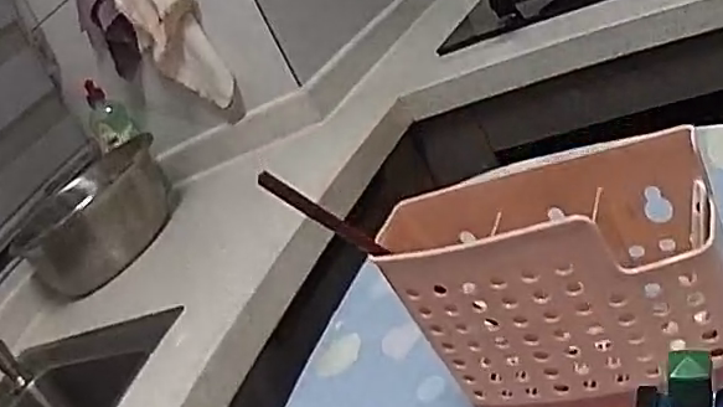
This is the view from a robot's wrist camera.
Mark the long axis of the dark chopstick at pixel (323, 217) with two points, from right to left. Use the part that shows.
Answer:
(388, 258) and (259, 176)
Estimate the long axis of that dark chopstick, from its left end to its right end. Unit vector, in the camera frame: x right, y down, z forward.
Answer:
x=0.80, y=0.50, z=0.34
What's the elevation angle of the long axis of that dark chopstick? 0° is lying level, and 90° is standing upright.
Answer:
66 deg
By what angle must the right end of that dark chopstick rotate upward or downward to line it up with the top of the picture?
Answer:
turn it 32 deg upward
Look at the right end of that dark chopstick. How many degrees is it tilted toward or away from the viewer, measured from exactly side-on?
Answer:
18 deg away from the viewer
